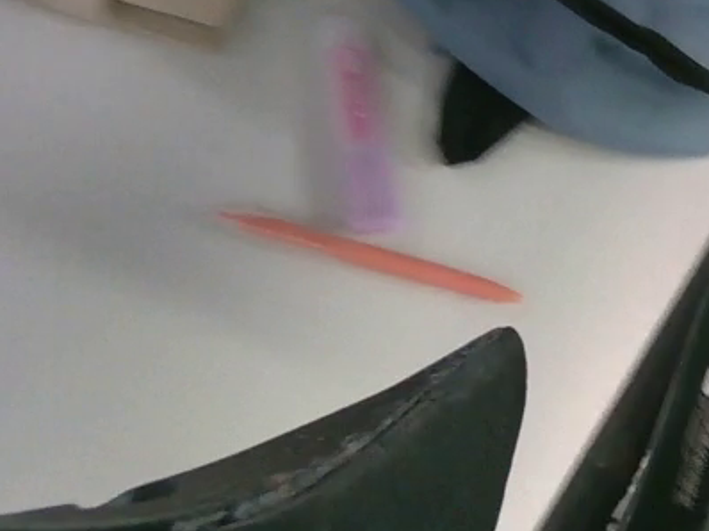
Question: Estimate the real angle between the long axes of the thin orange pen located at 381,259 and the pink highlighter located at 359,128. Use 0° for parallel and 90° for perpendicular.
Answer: 66 deg

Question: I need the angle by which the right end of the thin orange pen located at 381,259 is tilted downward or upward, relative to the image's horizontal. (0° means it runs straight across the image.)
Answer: down by 16 deg

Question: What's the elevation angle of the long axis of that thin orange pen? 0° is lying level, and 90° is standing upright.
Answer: 1 deg

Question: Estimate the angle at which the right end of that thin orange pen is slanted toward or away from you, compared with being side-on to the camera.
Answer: toward by 4 deg

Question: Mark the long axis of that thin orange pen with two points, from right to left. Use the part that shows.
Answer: 520,299 and 219,213

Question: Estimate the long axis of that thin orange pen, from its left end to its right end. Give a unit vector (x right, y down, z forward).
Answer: x=0.95, y=0.30, z=-0.10

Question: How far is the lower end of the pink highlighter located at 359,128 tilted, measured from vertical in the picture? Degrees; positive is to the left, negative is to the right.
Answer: -6

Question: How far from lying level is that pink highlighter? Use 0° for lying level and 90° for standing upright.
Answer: 6 deg

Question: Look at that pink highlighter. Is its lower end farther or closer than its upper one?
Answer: closer

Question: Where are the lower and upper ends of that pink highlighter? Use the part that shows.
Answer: 371,232 and 347,18

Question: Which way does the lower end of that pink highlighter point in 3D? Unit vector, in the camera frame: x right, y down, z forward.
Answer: x=0.10, y=0.94, z=-0.33

